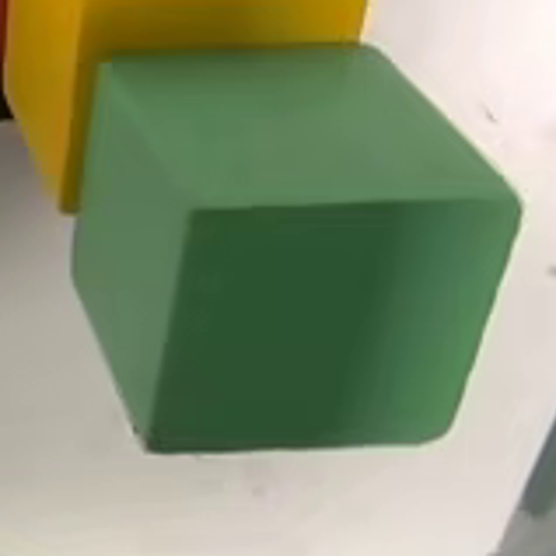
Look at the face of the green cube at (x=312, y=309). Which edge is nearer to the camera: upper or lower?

the upper edge

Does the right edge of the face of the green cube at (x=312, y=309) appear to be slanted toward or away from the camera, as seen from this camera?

away from the camera

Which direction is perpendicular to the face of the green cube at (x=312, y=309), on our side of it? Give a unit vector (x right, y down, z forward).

x=0.31, y=0.58, z=-0.75

